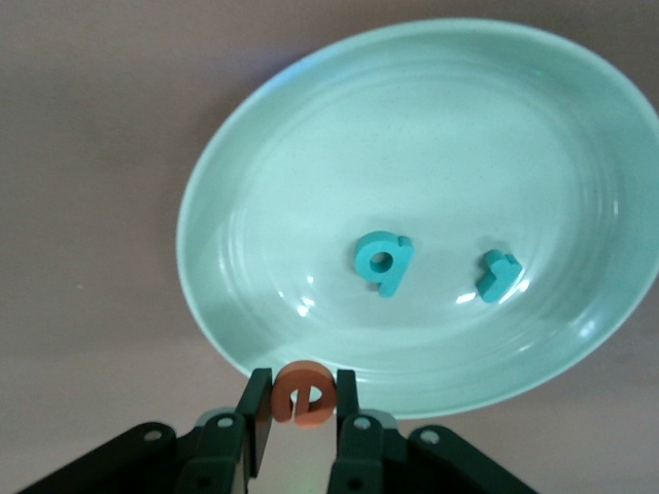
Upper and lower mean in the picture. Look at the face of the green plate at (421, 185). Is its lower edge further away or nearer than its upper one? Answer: Further away.
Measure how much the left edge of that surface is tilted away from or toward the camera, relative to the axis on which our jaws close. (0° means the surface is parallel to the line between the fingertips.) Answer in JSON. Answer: {"direction": "away", "degrees": 1}
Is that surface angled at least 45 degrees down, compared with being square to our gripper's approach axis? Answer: No.
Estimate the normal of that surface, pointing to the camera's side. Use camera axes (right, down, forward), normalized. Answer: [-0.01, 0.57, -0.82]
